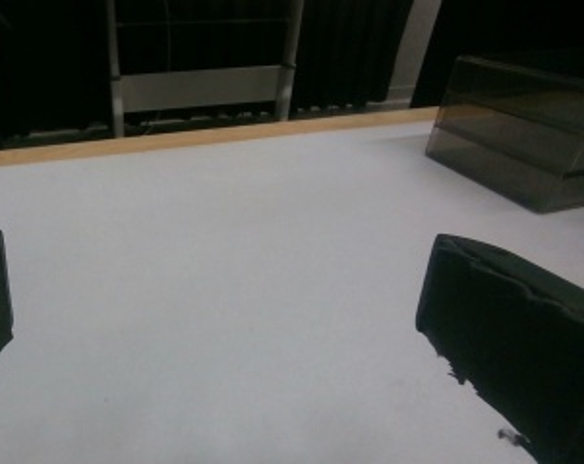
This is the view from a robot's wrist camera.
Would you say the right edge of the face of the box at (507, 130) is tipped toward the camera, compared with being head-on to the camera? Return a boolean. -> true
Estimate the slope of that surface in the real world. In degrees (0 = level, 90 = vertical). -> 89 degrees
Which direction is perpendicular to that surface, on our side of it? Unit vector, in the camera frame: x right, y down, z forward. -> x=-0.85, y=0.15, z=-0.50
